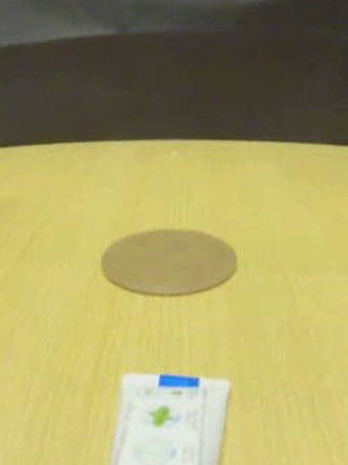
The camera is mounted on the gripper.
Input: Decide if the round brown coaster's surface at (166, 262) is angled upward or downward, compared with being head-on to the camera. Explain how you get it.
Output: Normal (right, down, forward): [0.01, -0.90, -0.44]
Result: Up
